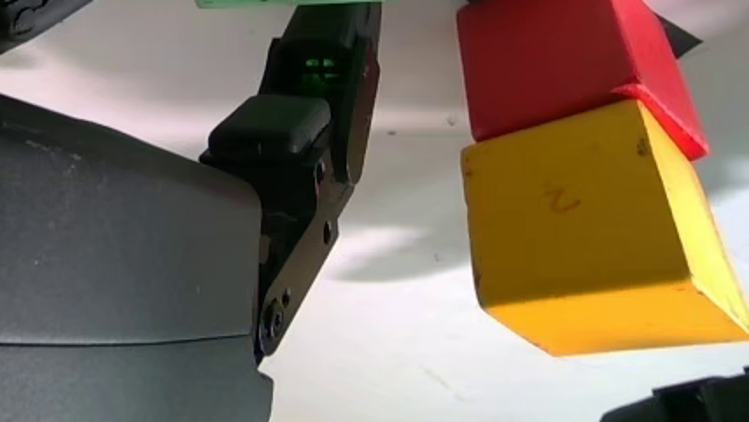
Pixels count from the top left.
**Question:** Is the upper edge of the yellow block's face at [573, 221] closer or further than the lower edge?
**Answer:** further

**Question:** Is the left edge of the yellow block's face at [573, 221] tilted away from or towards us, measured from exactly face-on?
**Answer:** away from us

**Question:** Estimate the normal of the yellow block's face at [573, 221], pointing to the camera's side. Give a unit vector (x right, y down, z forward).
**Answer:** x=-0.55, y=-0.31, z=-0.77

